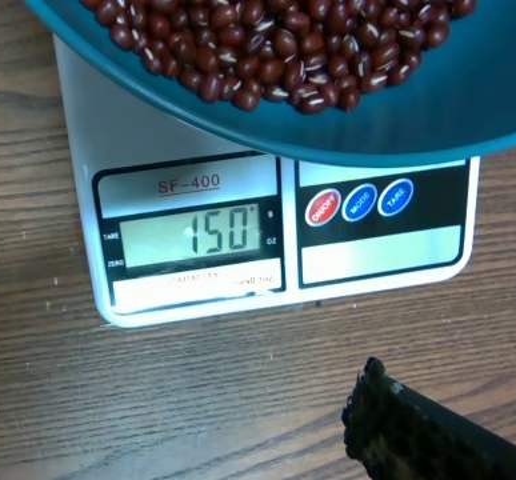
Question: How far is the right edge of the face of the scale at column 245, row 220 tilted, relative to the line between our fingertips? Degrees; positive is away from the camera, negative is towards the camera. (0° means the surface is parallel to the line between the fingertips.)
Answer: 4

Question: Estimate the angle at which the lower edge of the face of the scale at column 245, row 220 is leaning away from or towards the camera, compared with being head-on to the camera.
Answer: away by 12°

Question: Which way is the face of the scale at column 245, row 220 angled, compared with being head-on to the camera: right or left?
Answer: right

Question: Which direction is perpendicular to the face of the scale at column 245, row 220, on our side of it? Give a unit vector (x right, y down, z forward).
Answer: [0.30, 0.23, -0.93]

